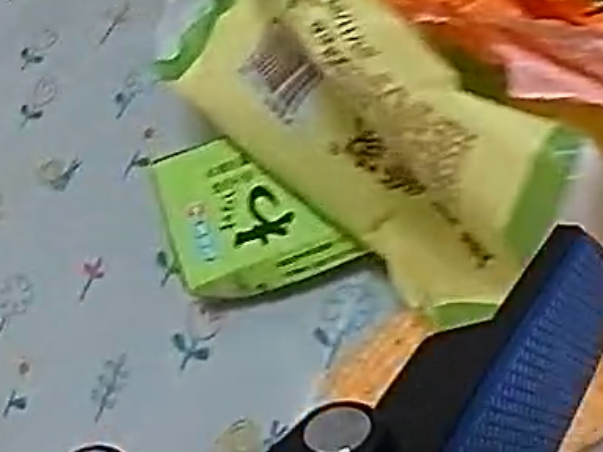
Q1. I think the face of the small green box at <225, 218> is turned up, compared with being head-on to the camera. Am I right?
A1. Yes

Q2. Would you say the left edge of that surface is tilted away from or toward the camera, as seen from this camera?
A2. Away

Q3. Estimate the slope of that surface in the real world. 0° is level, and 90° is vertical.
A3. 18 deg

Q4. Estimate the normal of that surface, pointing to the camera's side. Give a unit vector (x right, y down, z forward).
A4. x=-0.28, y=-0.23, z=-0.93

